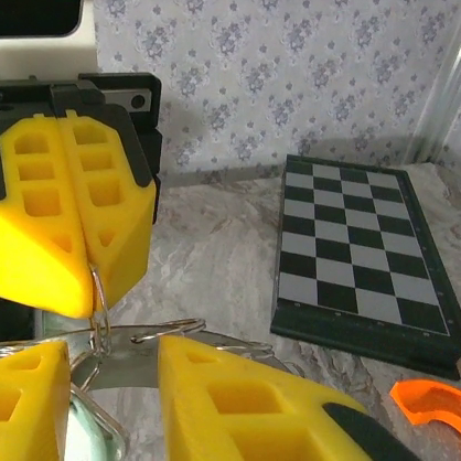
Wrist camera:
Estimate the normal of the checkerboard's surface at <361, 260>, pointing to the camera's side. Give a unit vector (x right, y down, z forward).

x=0.13, y=-0.79, z=-0.60

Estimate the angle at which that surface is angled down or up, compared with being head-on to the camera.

52° up

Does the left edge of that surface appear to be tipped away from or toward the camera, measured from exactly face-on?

Toward

